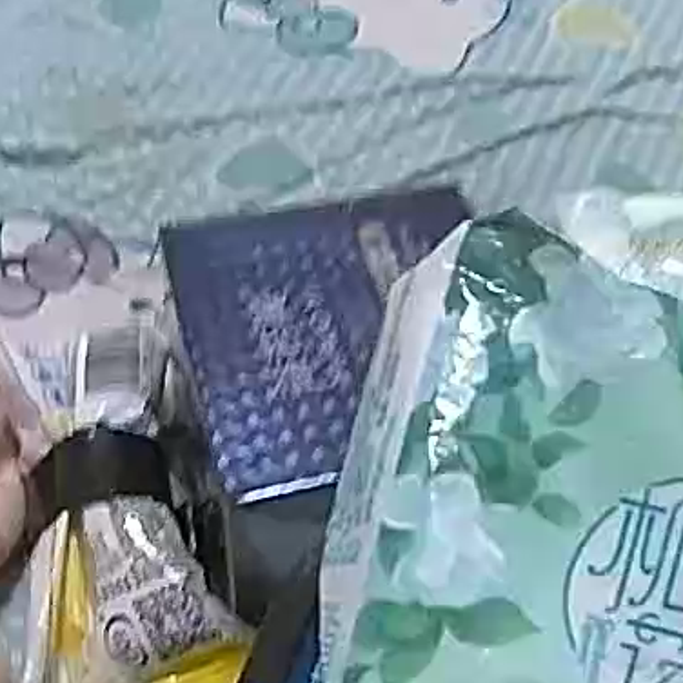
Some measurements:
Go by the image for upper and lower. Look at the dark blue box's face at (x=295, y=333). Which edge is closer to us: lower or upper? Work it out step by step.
Normal (right, down, forward): [0.06, -0.61, -0.79]
Result: The lower edge.
